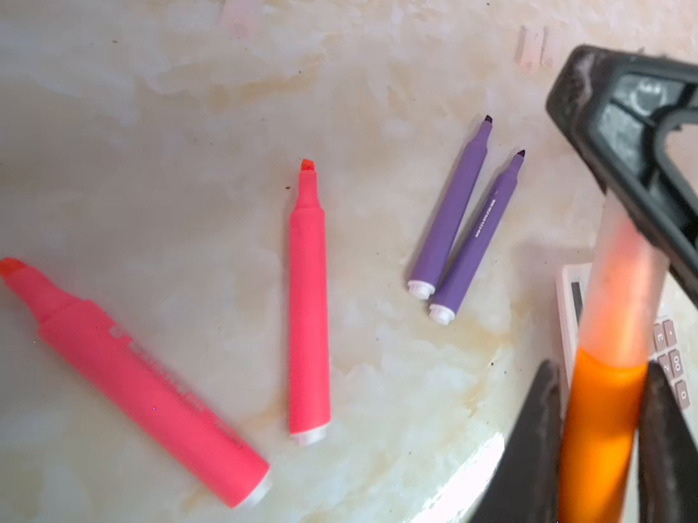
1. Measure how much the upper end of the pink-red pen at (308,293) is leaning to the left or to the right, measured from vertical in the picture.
1° to the left
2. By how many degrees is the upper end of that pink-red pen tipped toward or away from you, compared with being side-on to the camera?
6° away from me
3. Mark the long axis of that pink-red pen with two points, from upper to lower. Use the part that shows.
(306,160) and (309,444)
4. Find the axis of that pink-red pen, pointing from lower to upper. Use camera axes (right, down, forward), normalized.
(-0.09, -0.98, 0.15)
